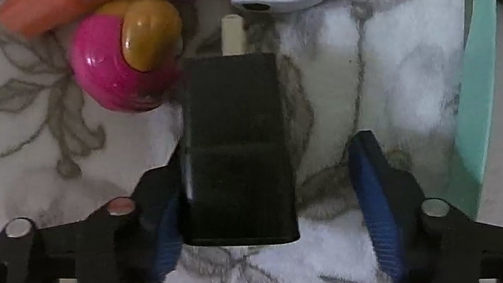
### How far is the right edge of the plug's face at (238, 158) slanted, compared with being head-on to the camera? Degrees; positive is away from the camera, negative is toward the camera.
-5

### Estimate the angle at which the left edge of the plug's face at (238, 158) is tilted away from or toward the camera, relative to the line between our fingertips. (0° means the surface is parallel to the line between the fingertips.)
0 degrees

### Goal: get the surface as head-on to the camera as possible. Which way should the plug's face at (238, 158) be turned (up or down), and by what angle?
turn it down by 4 degrees

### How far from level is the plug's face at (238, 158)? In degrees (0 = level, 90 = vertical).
10 degrees

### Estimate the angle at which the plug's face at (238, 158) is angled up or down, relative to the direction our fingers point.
up by 37 degrees

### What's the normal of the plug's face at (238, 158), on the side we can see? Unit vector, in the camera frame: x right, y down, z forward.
x=-0.05, y=-0.12, z=-0.99

